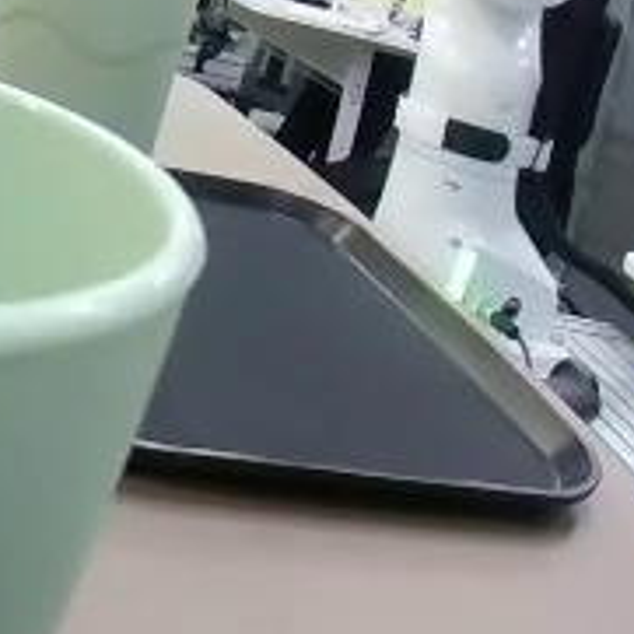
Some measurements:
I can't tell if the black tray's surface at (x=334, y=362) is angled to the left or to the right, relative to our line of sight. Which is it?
To the right

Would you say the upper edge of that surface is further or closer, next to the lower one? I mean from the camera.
Further

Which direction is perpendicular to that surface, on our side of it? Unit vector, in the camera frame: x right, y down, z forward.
x=0.28, y=-0.91, z=-0.31

